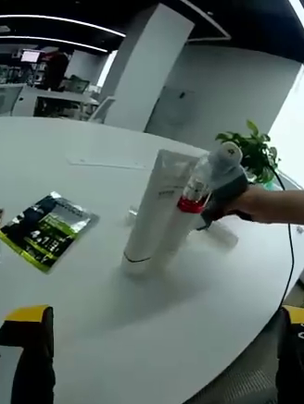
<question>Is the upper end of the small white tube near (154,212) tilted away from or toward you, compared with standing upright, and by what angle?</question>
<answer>1° away from me</answer>
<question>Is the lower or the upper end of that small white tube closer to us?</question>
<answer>the upper end</answer>
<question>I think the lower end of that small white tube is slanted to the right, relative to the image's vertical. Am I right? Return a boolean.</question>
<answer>false</answer>
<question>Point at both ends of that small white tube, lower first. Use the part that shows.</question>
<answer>(130,273) and (180,151)</answer>
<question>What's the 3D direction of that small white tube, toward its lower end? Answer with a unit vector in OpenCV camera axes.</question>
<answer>[-0.33, 0.83, 0.45]</answer>
